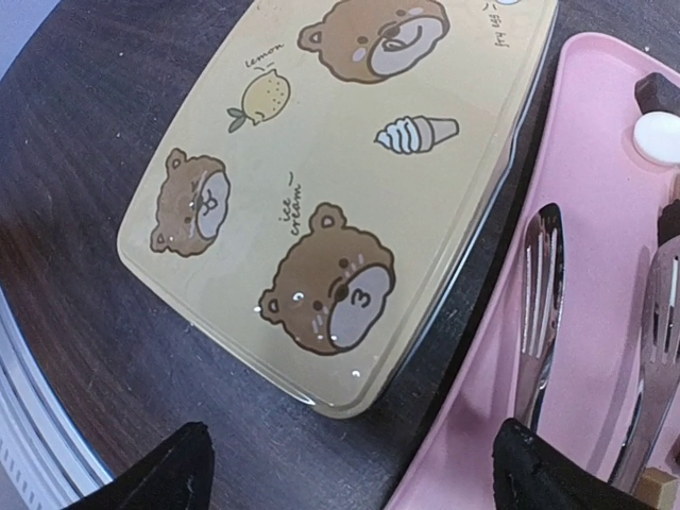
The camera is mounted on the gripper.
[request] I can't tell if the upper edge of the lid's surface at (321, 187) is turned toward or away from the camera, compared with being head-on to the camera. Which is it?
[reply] Away
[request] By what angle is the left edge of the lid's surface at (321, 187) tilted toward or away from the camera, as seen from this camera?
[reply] Away by 18°
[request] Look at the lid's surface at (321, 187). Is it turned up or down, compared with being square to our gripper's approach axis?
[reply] Up
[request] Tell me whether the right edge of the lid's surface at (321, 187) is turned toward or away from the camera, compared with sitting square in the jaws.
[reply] Toward
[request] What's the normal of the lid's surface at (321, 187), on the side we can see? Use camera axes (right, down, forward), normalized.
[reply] x=-0.25, y=-0.16, z=-0.95
